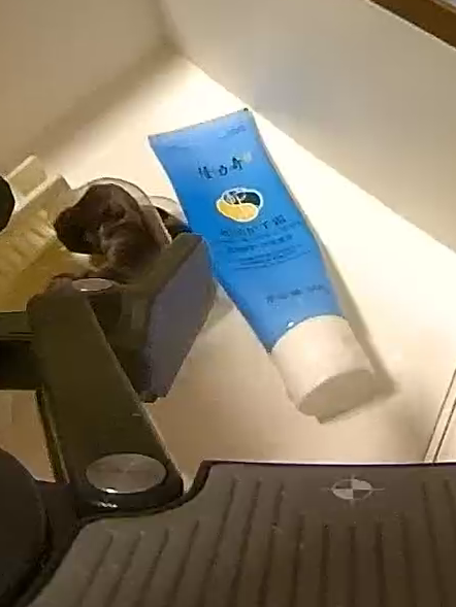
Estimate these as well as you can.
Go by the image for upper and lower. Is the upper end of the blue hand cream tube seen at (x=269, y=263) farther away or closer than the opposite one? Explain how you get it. Ends: upper (x=191, y=115); lower (x=352, y=407)
Axis, lower to upper (right, down, forward): x=-0.32, y=-0.70, z=0.64
Result: farther away
